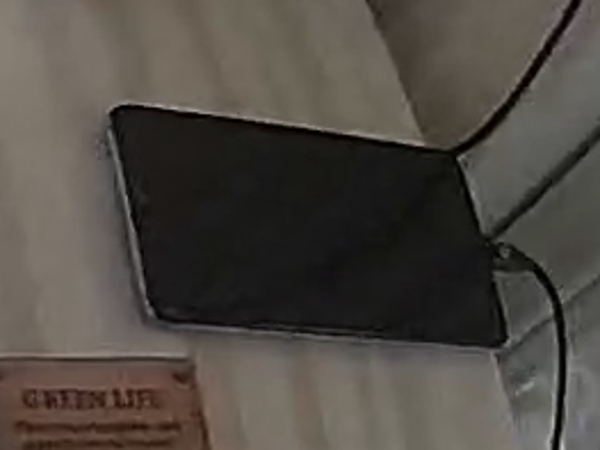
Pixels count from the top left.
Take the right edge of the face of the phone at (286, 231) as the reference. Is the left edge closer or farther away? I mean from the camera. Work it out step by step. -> Normal (right, down, forward): [0.54, -0.47, -0.69]
Result: Closer
